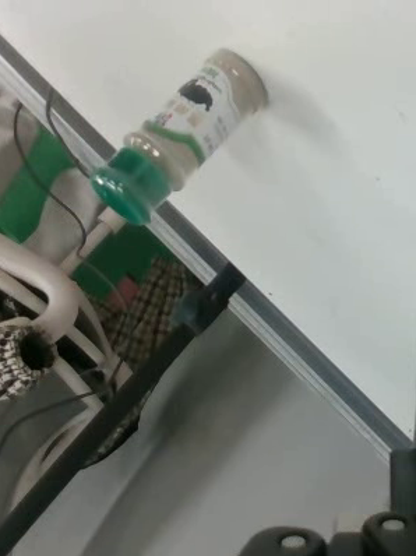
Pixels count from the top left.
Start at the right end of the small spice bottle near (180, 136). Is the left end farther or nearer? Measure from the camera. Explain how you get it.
Ends: left (109, 207); right (250, 66)
Axis, right to left (right, down, forward): [-0.62, 0.72, -0.31]
Result: nearer
